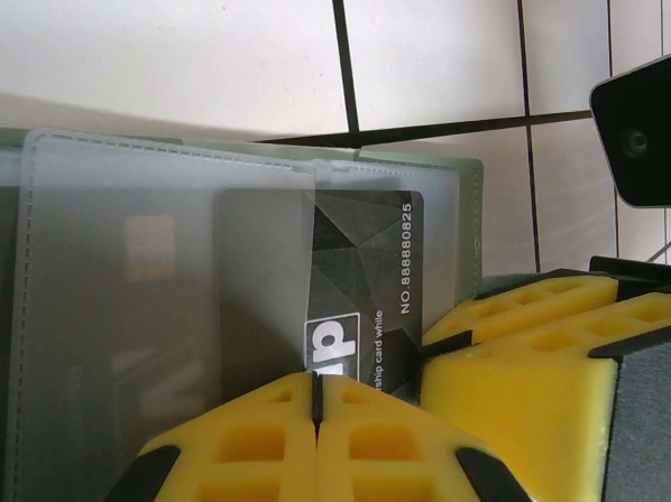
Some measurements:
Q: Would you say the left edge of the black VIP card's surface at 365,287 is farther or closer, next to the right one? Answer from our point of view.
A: Closer
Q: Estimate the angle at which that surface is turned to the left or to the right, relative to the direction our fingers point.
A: To the right by 39°
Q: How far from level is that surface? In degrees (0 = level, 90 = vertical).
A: 3°
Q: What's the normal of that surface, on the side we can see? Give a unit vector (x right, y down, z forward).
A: x=0.64, y=0.05, z=-0.77
